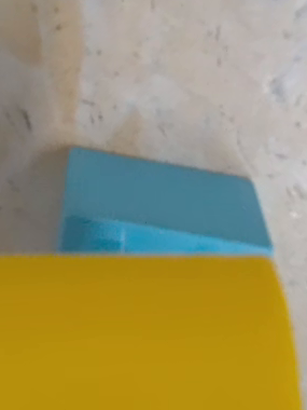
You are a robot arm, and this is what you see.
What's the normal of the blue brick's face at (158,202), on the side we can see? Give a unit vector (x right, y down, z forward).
x=0.21, y=-0.78, z=-0.59
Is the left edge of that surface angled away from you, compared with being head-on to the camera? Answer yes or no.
No
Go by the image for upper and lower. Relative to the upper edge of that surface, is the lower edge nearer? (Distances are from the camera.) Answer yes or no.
Yes
